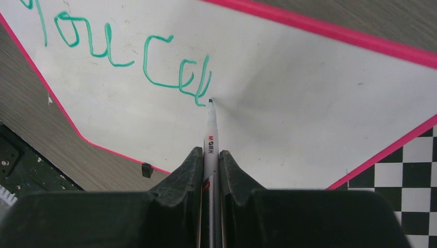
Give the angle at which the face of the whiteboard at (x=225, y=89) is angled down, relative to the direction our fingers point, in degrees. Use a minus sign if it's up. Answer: 2
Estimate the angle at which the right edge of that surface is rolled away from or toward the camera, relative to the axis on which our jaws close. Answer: Toward by 20 degrees
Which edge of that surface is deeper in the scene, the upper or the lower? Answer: Lower
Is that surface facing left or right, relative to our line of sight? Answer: Left
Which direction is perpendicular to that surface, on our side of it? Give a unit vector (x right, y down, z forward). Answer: x=-0.33, y=0.74, z=-0.59
